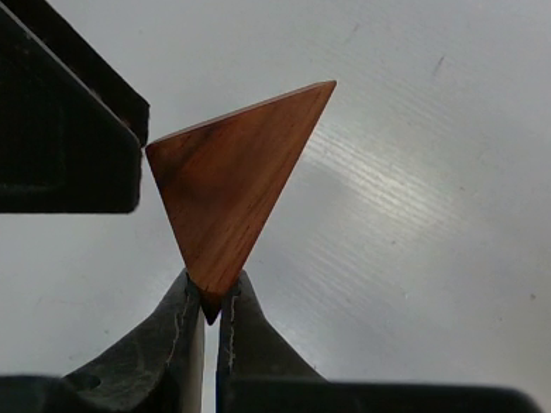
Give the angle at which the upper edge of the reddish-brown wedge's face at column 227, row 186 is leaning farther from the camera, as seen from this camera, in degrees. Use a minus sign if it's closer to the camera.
-8
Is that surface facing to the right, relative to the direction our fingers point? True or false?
False.
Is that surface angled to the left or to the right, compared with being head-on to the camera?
Left.
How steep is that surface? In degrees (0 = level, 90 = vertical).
19°.
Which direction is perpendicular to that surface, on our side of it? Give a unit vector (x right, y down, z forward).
x=-0.19, y=0.16, z=-0.97
